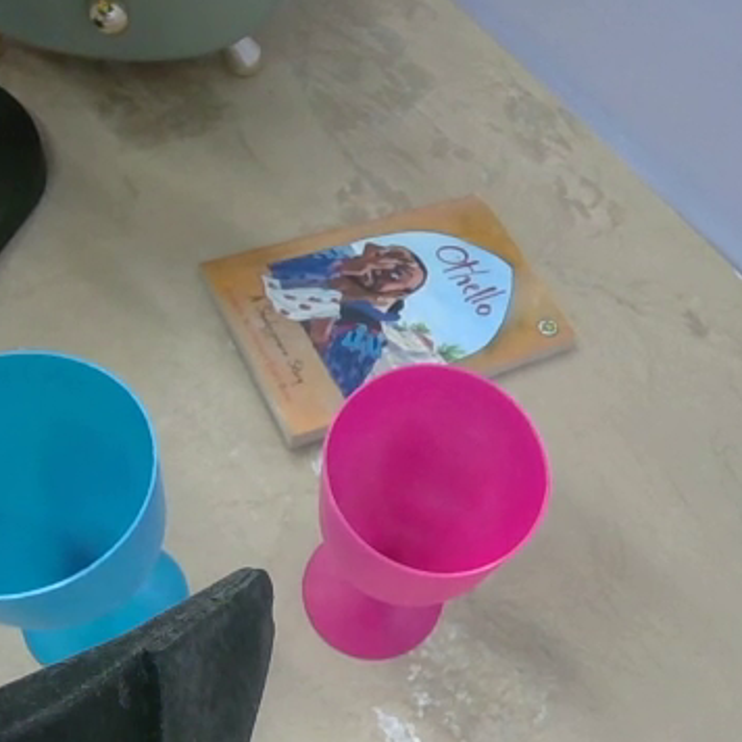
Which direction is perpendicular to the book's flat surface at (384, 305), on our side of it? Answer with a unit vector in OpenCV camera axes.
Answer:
x=0.13, y=-0.56, z=-0.82
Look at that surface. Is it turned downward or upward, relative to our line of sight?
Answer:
Up
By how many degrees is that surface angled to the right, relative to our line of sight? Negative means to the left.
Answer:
11
